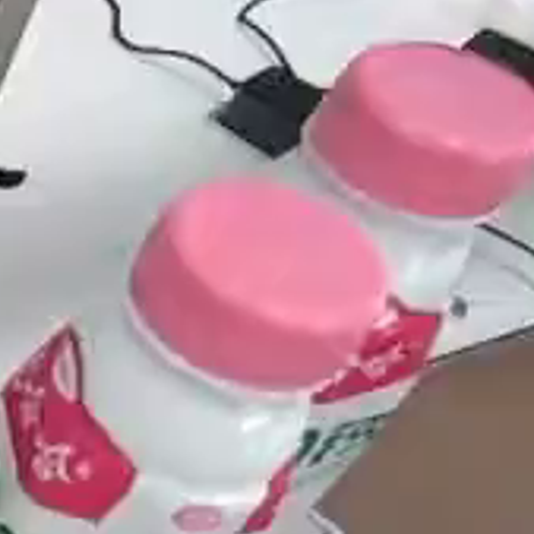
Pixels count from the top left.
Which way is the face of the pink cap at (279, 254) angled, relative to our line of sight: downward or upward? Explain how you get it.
Normal (right, down, forward): [0.41, -0.68, -0.61]
Result: up

